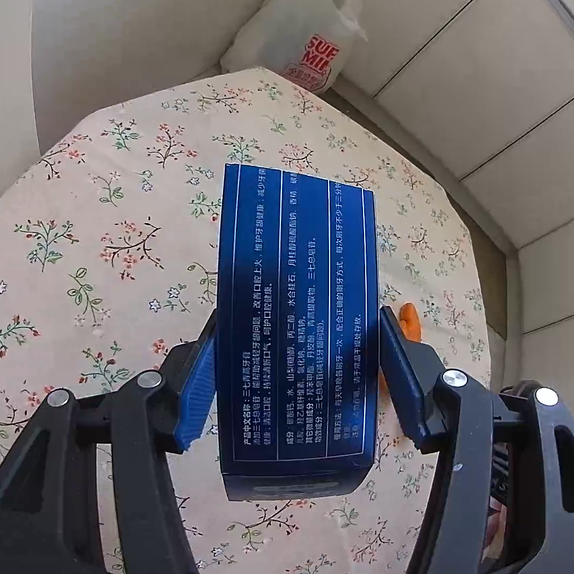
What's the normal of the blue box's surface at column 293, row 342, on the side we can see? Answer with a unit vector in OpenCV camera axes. x=0.17, y=-0.14, z=-0.98
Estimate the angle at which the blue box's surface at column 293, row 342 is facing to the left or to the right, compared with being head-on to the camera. 11° right.
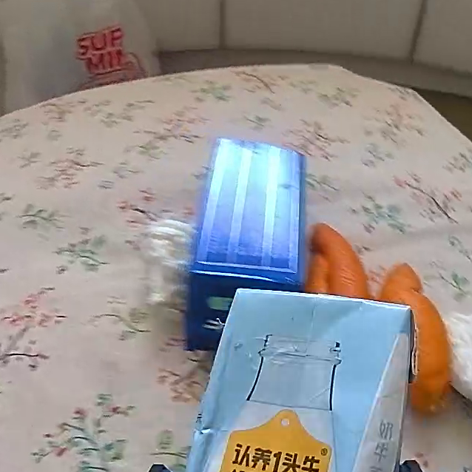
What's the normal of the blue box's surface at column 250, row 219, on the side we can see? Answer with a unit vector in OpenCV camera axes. x=0.05, y=-0.67, z=-0.75
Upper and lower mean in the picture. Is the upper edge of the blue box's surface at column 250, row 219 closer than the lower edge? No.
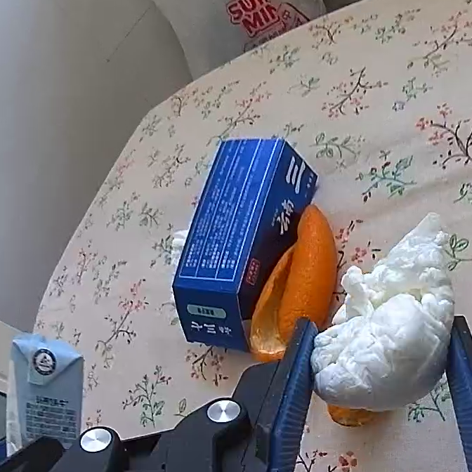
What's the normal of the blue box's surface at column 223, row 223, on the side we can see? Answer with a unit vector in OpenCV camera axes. x=-0.55, y=-0.44, z=-0.71
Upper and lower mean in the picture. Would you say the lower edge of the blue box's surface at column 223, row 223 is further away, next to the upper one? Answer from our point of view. No.
